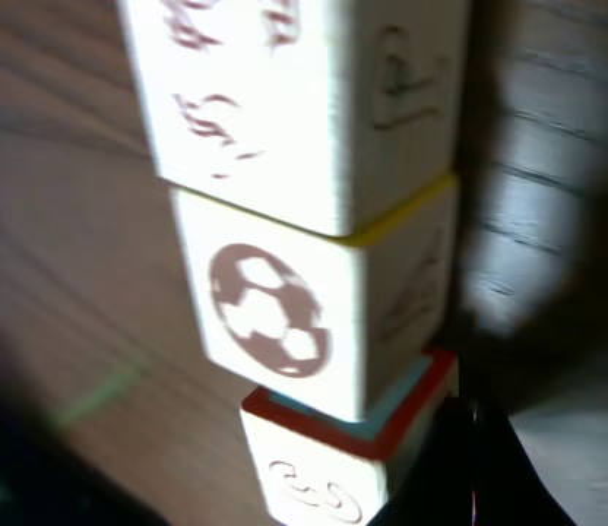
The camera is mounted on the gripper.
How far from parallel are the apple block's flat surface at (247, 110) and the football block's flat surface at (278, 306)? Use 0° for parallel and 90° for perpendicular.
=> 0 degrees
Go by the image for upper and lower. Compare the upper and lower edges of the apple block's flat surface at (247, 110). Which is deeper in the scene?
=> Lower
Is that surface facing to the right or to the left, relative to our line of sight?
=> Left
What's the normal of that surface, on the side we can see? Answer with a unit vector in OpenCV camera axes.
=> [-0.62, 0.43, -0.66]
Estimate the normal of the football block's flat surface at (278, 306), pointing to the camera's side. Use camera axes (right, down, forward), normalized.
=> [-0.62, 0.43, -0.66]
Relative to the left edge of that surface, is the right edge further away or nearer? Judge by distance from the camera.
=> Nearer
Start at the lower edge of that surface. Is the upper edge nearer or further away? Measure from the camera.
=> Nearer
